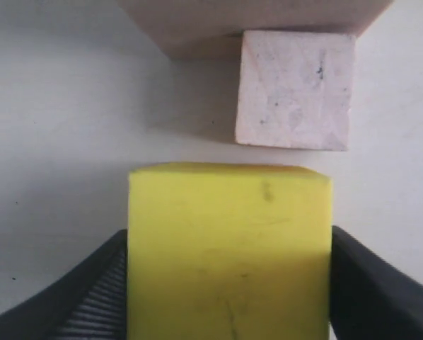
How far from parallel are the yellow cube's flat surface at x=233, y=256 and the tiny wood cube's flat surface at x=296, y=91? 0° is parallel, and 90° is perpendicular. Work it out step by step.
Normal (right, down, forward): (-0.05, 0.07, -1.00)
Other normal: (-0.11, 0.08, -0.99)
Result: 4 deg
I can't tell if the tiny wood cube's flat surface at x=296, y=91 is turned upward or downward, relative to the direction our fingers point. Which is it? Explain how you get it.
Normal (right, down, forward): (-0.11, 0.08, -0.99)
Fingers: (0.02, -0.38, 0.92)
Result: up
